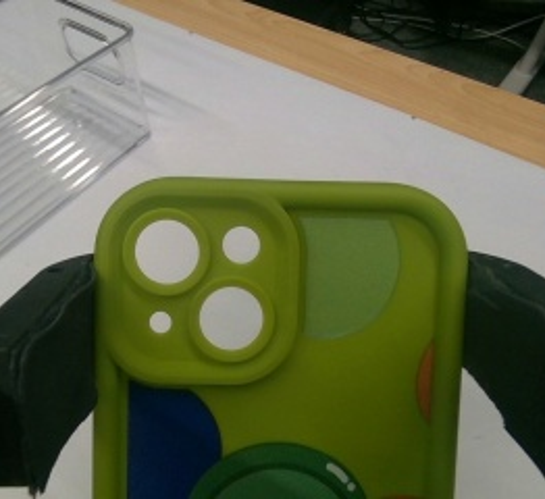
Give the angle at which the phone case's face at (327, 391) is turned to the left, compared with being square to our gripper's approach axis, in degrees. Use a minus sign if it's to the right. 3
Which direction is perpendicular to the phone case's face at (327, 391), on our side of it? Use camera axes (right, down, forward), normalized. (0.04, -0.03, -1.00)
